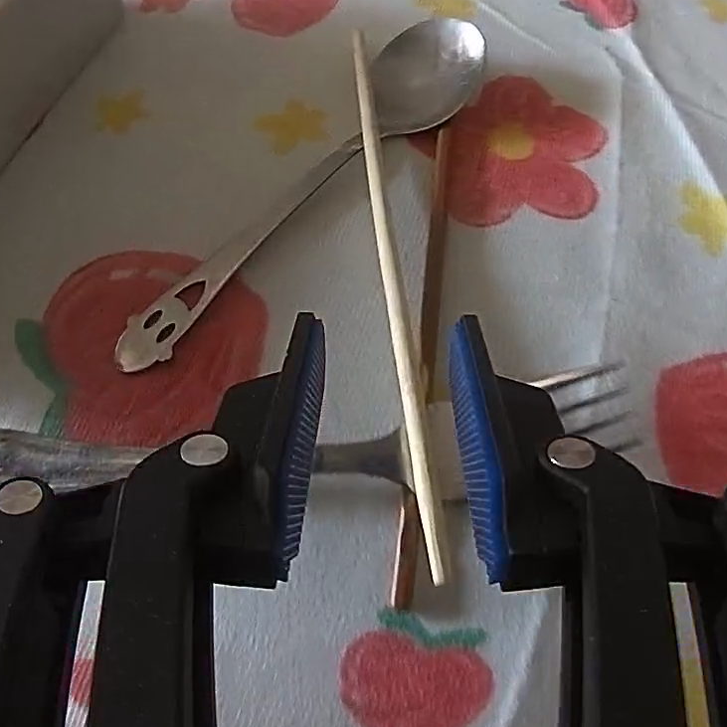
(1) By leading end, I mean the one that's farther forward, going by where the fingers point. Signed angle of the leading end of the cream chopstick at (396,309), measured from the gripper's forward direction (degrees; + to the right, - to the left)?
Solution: -9
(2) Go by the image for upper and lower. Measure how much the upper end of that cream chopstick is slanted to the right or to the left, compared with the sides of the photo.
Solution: 9° to the left
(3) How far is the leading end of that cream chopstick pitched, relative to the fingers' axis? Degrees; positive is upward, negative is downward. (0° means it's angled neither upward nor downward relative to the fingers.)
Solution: 37
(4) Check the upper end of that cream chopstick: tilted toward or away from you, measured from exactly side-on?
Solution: away from me
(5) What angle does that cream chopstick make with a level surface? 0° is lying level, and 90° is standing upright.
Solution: 0°
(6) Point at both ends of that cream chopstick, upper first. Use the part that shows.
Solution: (353,30) and (440,585)
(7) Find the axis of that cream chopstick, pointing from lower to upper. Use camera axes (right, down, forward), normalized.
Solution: (-0.11, -0.92, 0.37)
